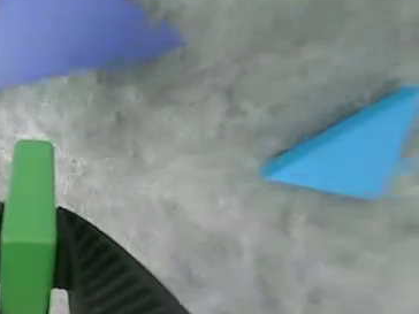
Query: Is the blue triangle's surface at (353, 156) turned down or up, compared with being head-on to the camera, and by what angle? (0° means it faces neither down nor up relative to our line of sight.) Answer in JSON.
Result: {"direction": "down", "degrees": 25}
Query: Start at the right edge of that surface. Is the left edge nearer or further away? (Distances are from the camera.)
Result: nearer
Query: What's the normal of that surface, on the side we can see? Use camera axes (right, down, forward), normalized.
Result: [0.24, 0.38, -0.89]
